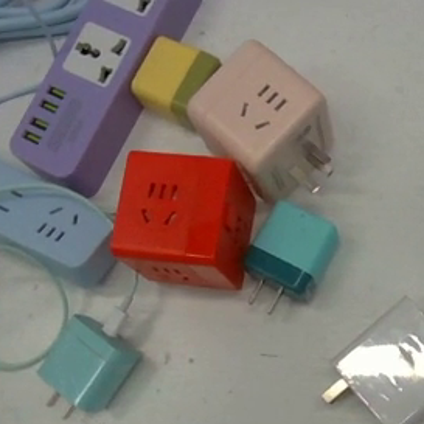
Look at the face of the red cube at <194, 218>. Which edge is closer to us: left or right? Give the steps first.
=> Normal (right, down, forward): x=-0.29, y=-0.36, z=-0.89
Result: Right
